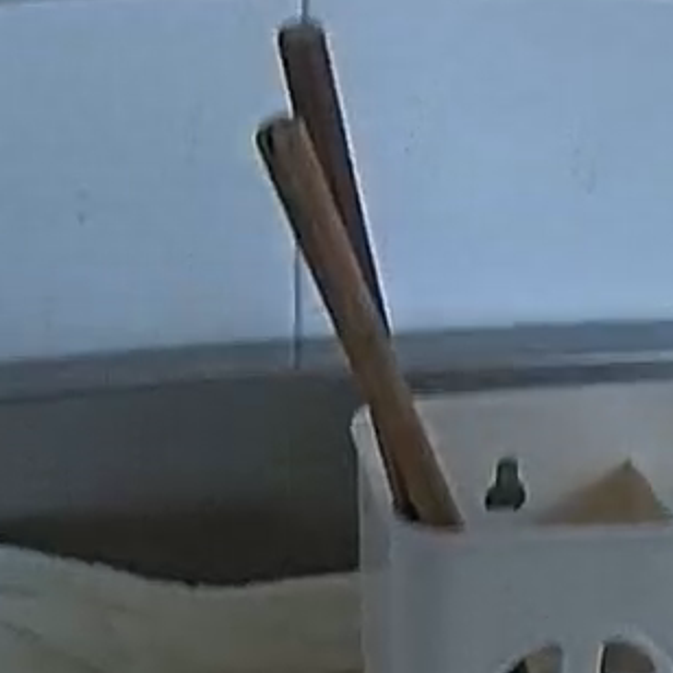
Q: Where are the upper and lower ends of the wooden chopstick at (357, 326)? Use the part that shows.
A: (276, 115) and (443, 536)
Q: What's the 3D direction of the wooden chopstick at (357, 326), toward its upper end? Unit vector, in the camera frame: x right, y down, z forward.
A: (-0.30, -0.70, -0.65)
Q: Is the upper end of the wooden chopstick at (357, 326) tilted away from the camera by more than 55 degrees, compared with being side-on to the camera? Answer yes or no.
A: No
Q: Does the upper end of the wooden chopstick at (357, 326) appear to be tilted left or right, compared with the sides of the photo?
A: Left
